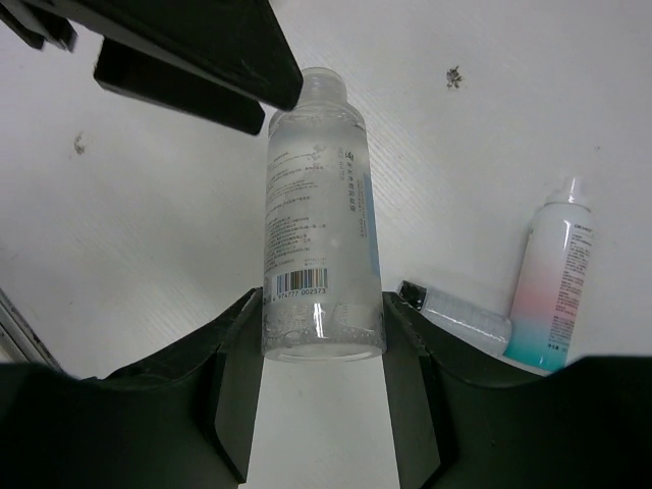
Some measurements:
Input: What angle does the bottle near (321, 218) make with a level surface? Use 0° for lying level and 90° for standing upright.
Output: 15°
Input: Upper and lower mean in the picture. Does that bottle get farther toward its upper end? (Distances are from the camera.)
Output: yes
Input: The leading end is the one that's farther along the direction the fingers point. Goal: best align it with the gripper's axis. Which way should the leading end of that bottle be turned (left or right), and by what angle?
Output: turn it 1° right
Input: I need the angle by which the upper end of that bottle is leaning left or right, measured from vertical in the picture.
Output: 1° left
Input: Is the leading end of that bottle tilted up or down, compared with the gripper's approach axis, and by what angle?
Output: 19° up
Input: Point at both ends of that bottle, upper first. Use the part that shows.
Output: (320, 68) and (323, 361)
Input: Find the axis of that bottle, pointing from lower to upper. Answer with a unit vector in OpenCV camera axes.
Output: (-0.01, -0.93, 0.37)
